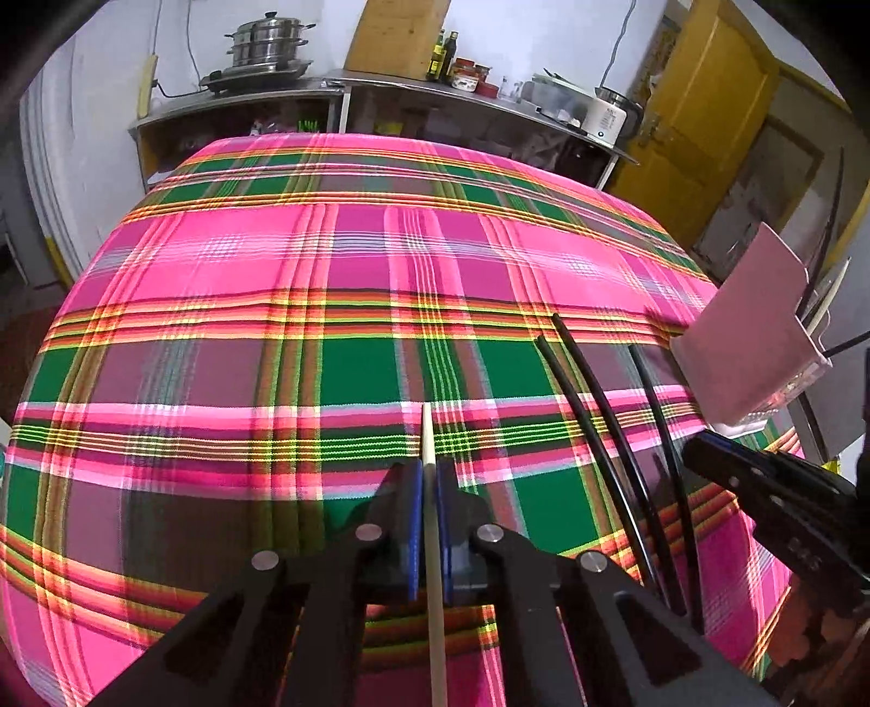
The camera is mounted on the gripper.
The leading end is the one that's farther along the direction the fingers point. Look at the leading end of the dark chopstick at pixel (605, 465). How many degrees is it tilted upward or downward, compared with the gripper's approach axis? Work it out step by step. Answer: Ends: upper (538, 336); lower (655, 598)
Axis, lower to upper (right, down, forward): (-0.32, -0.79, 0.52)
Fingers: (-0.02, -0.19, 0.98)
Result: 46 degrees upward
